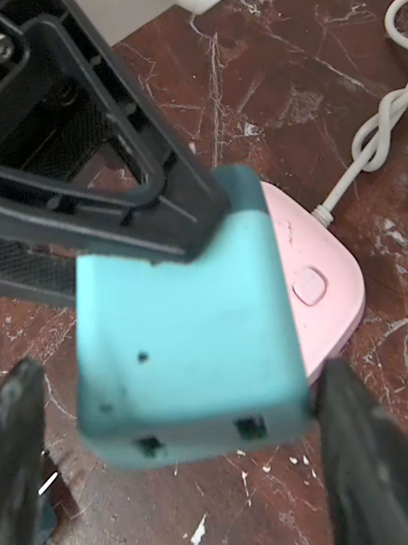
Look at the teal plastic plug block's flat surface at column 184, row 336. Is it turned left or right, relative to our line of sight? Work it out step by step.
Normal (right, down, forward): (-0.15, -0.35, -0.92)
Result: left
